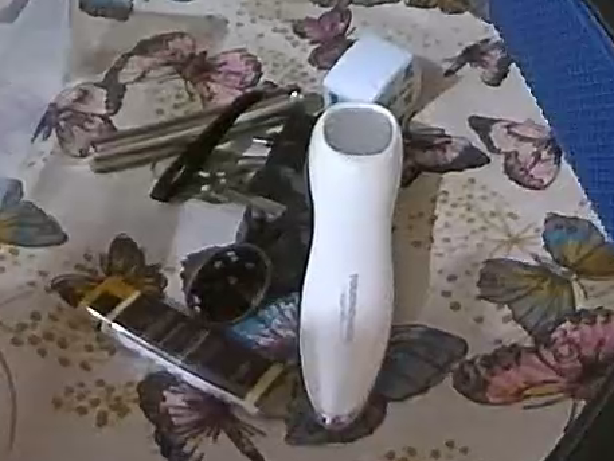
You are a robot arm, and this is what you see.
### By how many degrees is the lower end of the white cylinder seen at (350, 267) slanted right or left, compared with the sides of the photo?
Left by 4 deg.

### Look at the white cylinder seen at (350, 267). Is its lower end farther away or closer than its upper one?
Closer.

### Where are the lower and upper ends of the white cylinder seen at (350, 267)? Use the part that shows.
(336, 428) and (357, 103)

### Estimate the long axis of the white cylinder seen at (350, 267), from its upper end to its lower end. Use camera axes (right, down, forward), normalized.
x=-0.06, y=0.84, z=-0.53

